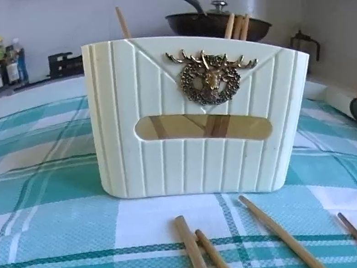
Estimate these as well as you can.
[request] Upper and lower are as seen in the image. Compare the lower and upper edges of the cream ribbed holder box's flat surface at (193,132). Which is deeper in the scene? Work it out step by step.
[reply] Normal (right, down, forward): x=0.12, y=0.33, z=-0.94
Result: lower
